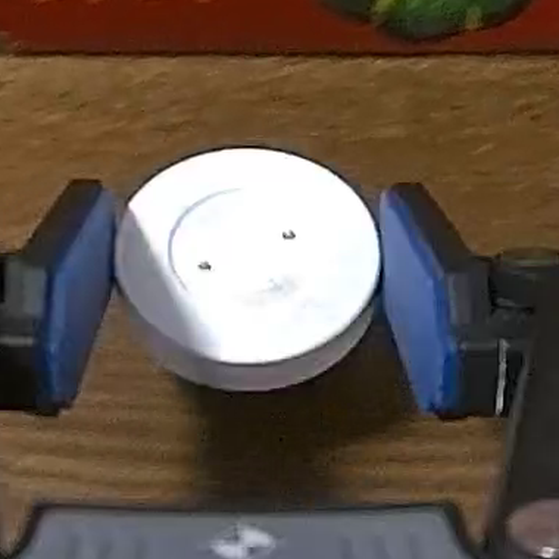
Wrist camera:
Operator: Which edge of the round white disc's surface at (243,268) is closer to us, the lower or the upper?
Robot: Lower.
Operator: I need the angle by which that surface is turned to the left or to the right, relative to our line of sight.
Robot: Right by 1°.
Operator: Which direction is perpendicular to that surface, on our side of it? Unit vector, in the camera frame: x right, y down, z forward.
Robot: (0.04, -0.53, -0.84)
